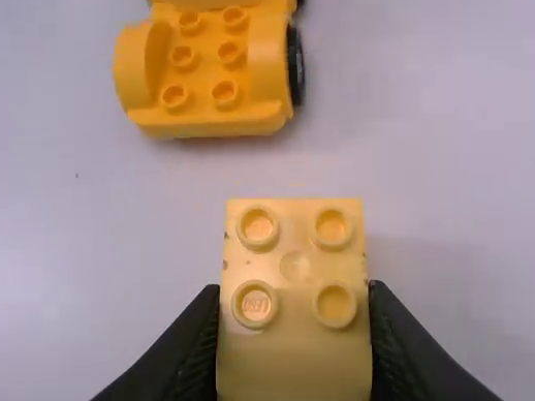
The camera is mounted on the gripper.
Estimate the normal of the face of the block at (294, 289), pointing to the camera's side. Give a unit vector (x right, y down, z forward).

[-0.05, -0.28, -0.96]

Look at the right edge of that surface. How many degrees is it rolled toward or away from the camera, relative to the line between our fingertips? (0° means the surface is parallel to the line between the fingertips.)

1° away

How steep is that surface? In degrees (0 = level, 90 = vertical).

9°

